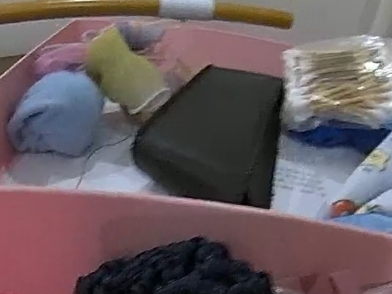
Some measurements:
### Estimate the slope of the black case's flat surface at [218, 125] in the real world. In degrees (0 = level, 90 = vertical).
4 deg

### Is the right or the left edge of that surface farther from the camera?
right

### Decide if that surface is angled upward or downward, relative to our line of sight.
up

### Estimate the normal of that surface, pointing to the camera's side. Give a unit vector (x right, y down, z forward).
(0.14, -0.84, -0.52)

